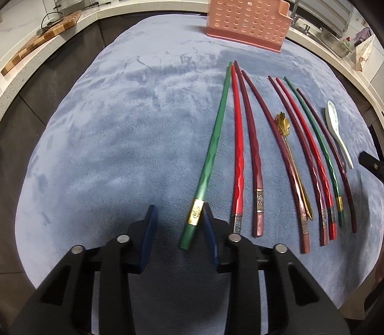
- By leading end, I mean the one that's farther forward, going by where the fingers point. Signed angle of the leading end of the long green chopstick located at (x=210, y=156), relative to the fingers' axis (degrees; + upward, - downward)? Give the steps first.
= Ends: upper (x=230, y=62); lower (x=182, y=250)
Axis, lower to upper (right, down, forward): x=0.28, y=-0.88, z=0.39
Fingers: x=-0.10, y=-0.27, z=0.96
Result: 52
